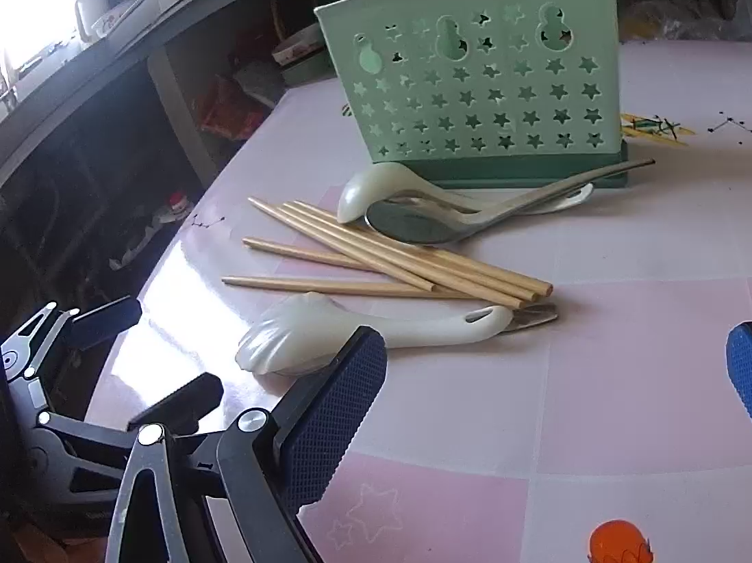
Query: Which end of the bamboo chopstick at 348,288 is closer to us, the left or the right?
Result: the right end
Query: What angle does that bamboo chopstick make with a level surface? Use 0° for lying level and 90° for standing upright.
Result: 0°
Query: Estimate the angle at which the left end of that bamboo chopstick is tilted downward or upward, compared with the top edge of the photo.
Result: 3° upward
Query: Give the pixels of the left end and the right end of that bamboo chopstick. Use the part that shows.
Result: 221,278 and 477,293
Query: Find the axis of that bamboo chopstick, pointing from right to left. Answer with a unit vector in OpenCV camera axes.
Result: x=-0.84, y=-0.02, z=0.54
